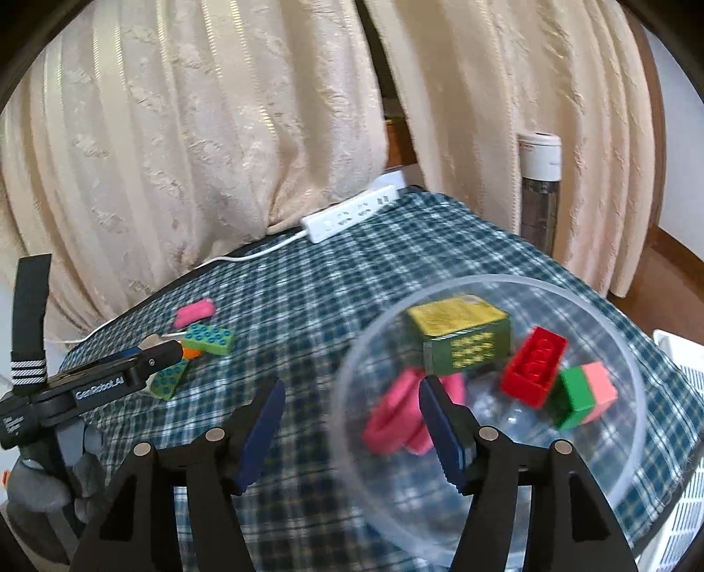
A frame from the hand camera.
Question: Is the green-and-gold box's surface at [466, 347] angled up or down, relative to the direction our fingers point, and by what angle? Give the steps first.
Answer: Normal (right, down, forward): (0.03, 0.19, -0.98)
Fingers: (0.01, -0.17, 0.98)
Result: down by 1°

